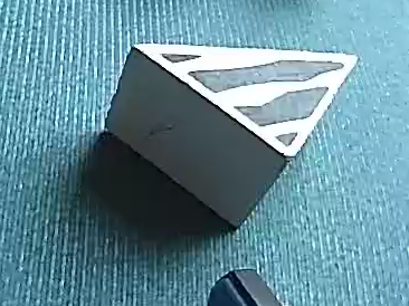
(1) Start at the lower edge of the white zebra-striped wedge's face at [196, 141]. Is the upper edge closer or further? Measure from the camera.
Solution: Closer.
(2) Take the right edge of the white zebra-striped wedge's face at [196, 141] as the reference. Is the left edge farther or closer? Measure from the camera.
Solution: Farther.
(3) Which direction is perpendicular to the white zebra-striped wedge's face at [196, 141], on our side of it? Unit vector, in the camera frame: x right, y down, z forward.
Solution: x=-0.49, y=0.57, z=-0.66
